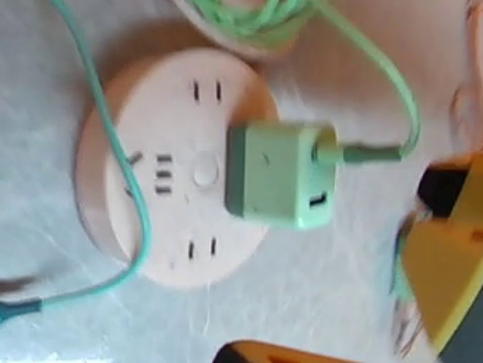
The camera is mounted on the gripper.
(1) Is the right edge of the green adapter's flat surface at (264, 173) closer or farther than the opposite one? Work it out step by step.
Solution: Normal (right, down, forward): [-0.67, 0.11, -0.73]
Result: Closer
